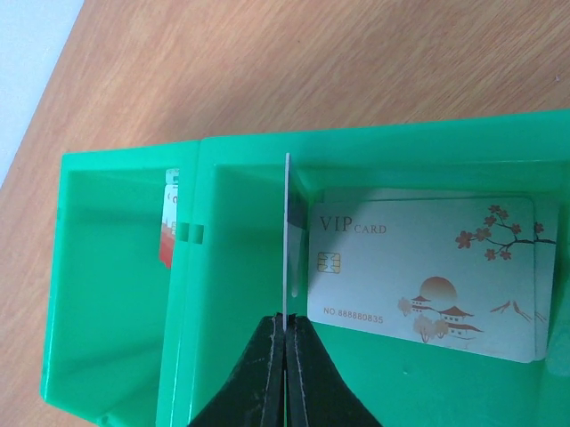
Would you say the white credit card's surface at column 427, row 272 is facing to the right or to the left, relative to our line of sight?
left
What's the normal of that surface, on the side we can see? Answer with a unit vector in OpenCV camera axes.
[-0.59, -0.04, -0.81]
